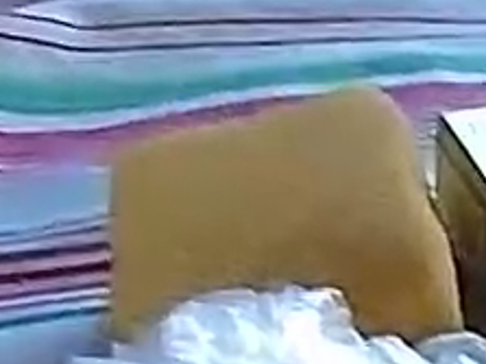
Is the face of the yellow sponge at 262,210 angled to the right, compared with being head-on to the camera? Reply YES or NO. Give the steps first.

Normal (right, down, forward): (-0.17, -0.78, -0.60)
Result: NO

